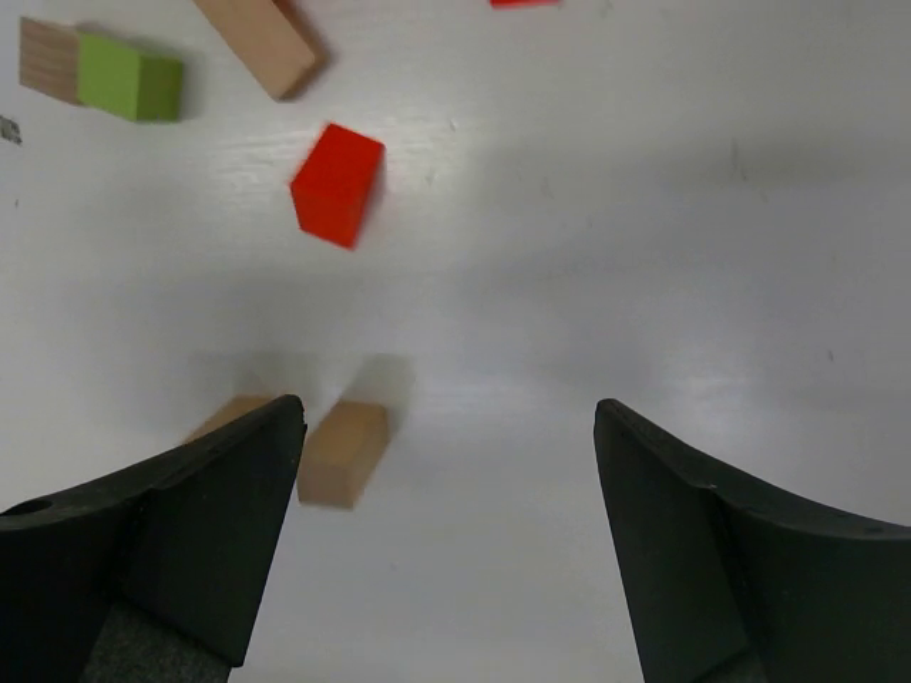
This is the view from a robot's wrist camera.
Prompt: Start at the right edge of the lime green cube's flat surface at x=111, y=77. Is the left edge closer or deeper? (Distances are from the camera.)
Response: deeper

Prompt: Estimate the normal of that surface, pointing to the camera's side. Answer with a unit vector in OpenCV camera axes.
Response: x=-0.16, y=0.38, z=-0.91

